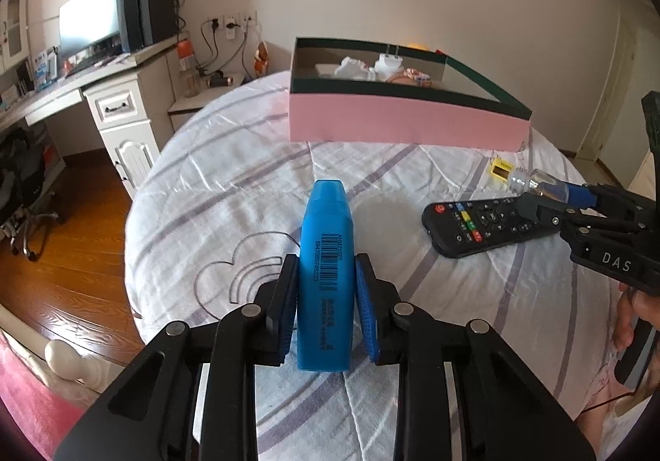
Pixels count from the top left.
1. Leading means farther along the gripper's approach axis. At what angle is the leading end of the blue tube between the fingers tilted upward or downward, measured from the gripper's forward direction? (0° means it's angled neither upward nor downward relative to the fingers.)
44 deg up
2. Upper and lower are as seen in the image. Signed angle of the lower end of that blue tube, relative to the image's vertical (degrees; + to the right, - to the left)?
0
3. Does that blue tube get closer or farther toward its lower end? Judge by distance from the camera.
Closer
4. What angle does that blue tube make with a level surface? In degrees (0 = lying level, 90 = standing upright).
16 deg
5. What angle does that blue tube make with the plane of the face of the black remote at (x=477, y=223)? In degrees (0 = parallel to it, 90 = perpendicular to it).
16 deg
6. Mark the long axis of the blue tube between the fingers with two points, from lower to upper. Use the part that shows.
(x=324, y=371) and (x=326, y=180)
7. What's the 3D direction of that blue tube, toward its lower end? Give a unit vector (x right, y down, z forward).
(0.00, 0.92, -0.38)
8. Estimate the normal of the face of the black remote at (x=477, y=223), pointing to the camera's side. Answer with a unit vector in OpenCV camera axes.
(0.03, -0.63, -0.78)
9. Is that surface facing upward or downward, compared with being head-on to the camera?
Up
